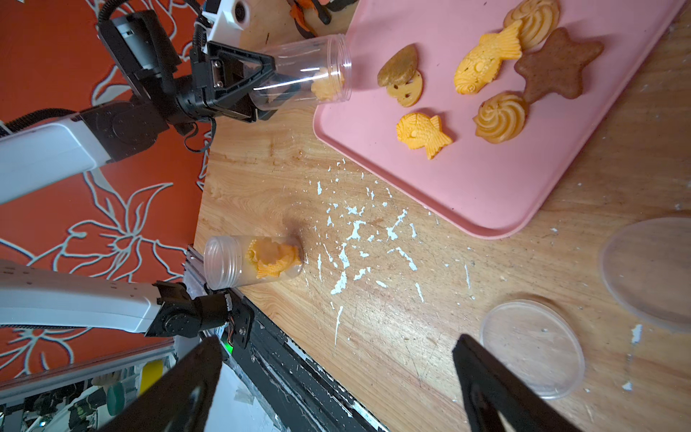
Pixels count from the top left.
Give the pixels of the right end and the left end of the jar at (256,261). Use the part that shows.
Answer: (302,258) and (203,264)
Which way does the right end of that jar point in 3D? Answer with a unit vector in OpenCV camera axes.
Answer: [0.62, 0.08, 0.78]
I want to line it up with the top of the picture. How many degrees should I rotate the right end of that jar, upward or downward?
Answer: turn it downward by 4 degrees
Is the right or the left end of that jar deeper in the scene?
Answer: the right end
